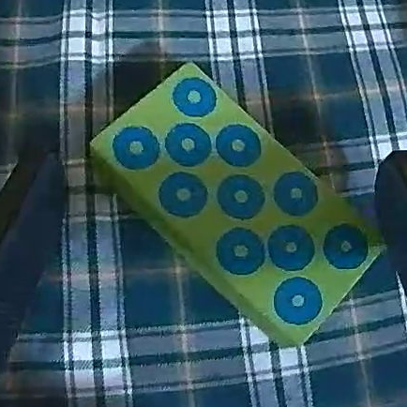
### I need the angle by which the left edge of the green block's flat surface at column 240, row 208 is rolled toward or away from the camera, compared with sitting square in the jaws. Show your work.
Normal (right, down, forward): (0.10, -0.22, -0.97)
Line between the fingertips: (1.00, 0.01, -0.01)
Result: 6° toward the camera.

